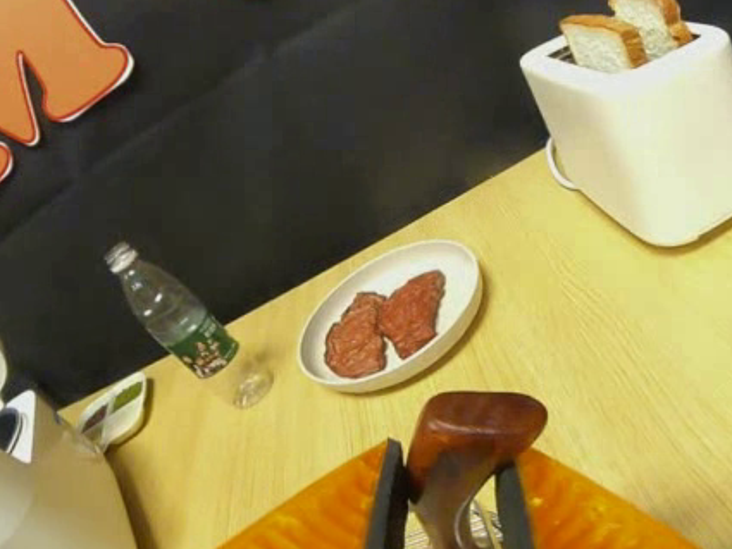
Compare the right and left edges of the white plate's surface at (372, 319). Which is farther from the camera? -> the left edge
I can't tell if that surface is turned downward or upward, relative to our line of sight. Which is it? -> upward
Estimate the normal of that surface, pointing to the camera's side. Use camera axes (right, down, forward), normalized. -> (-0.55, -0.70, -0.45)
